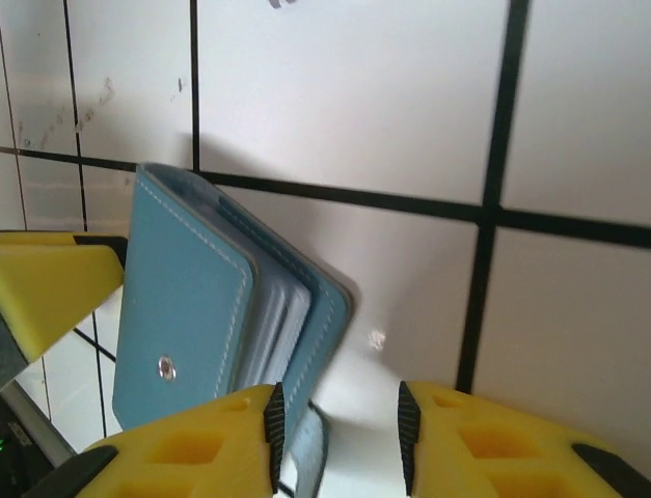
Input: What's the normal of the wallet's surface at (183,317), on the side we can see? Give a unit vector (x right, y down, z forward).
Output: (-0.65, 0.11, -0.75)
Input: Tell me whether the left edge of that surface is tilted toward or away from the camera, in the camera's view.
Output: Away from the camera
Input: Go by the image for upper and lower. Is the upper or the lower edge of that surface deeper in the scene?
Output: The lower edge
